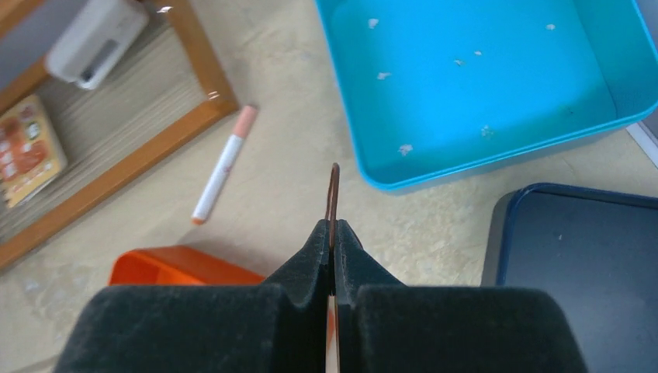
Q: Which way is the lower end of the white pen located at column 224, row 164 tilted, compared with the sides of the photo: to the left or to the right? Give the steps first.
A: Ends: lower column 195, row 224; upper column 253, row 106
Result: To the left.
